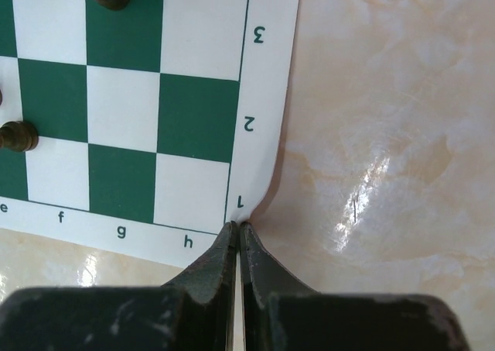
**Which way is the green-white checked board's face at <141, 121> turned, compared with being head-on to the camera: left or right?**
Left.

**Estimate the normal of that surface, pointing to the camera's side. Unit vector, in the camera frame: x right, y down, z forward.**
[-0.17, 0.20, -0.97]

